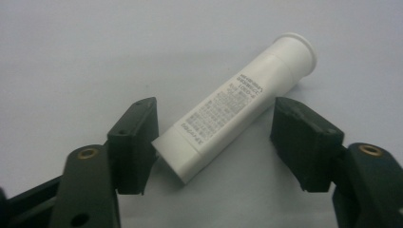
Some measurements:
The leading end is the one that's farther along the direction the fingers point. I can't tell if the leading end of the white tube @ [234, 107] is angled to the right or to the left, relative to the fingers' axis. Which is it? Right.
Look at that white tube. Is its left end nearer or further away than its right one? Nearer.
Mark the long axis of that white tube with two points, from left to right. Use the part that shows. [169, 165] and [308, 42]
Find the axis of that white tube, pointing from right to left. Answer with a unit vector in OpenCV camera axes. [-0.74, 0.62, -0.26]
